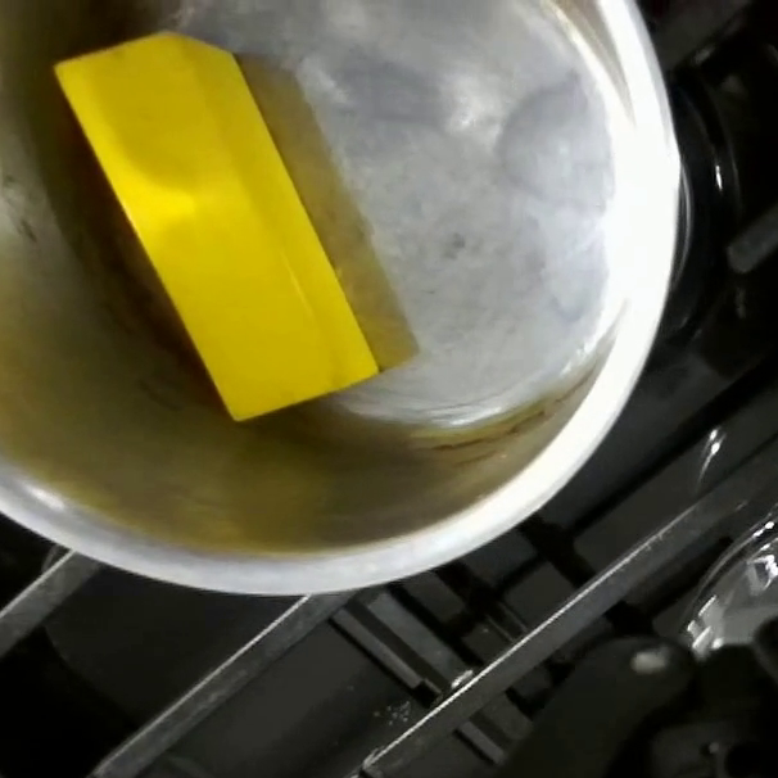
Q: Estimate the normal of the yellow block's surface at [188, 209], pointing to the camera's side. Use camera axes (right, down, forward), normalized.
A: (-0.10, 0.09, -0.99)
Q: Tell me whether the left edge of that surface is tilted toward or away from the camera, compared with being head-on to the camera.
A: Away.
